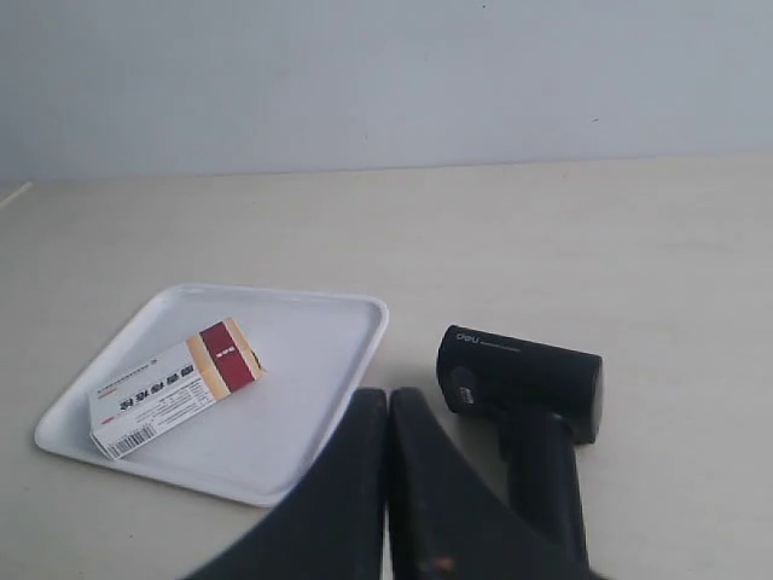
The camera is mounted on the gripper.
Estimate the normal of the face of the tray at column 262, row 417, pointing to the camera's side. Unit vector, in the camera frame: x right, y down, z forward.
x=-0.26, y=-0.74, z=-0.63
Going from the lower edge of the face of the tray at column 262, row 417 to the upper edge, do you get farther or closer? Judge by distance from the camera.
Farther.
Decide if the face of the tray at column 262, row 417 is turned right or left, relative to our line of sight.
Left.
